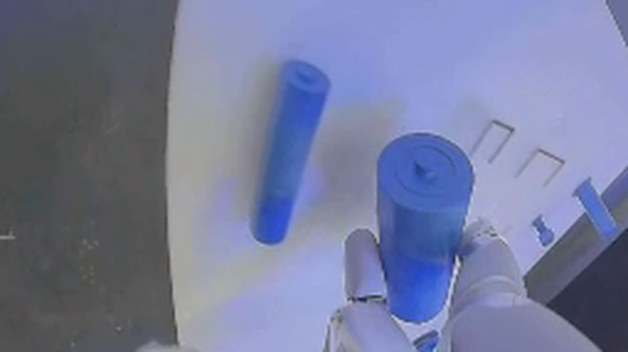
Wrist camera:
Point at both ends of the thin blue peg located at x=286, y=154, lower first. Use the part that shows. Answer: x=267, y=244 and x=310, y=65
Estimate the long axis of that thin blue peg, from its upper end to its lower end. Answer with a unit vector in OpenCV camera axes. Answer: x=-0.28, y=0.76, z=0.59
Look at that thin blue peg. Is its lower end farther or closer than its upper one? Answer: farther
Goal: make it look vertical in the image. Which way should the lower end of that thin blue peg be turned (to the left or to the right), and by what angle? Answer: turn it 14° right
